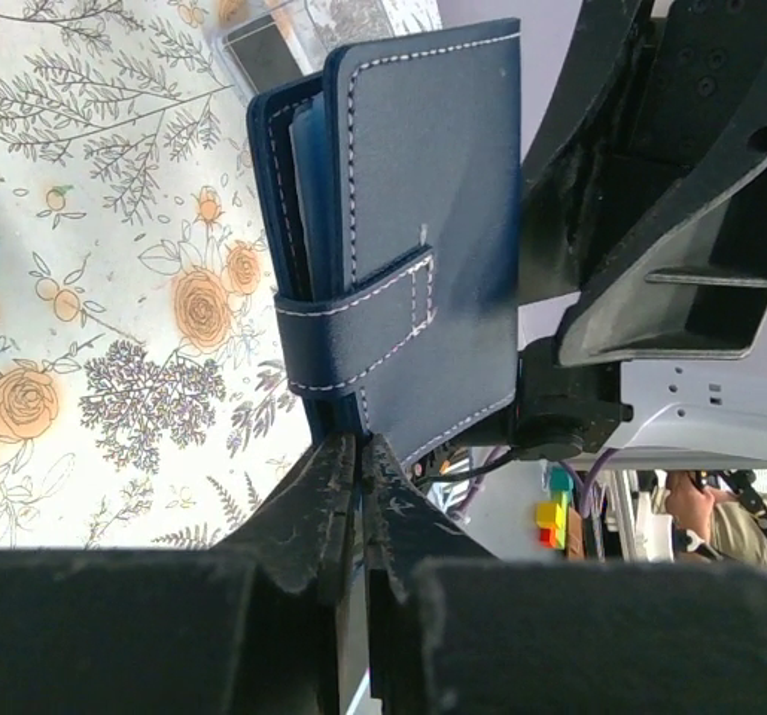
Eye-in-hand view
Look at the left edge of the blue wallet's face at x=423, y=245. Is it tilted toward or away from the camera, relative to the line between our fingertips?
Toward the camera

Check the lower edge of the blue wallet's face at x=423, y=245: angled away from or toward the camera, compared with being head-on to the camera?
Away from the camera

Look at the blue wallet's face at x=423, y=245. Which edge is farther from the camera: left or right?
The right edge

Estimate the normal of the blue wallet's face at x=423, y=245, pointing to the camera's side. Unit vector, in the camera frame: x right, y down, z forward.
(0.76, 0.30, -0.59)

